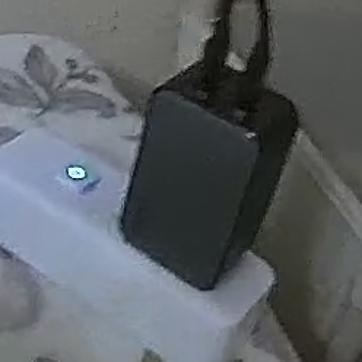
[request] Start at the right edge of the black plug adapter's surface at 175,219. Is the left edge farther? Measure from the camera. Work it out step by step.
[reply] Normal (right, down, forward): x=-0.42, y=0.42, z=-0.81
Result: Yes
